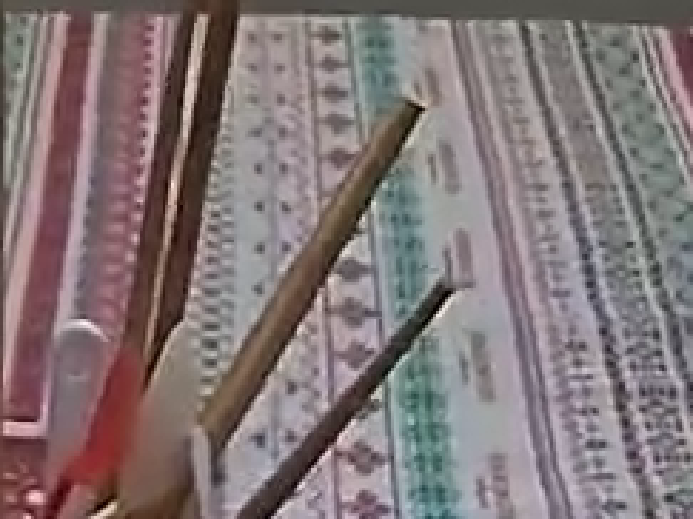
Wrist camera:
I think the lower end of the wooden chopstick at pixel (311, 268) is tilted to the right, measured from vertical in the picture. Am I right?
Nope
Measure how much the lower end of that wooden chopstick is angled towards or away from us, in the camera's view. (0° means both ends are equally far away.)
Away by 6°
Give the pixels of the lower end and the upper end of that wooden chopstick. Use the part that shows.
(206, 438) and (413, 96)
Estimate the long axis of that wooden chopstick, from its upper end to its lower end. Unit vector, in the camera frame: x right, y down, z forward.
x=-0.52, y=0.85, z=0.08
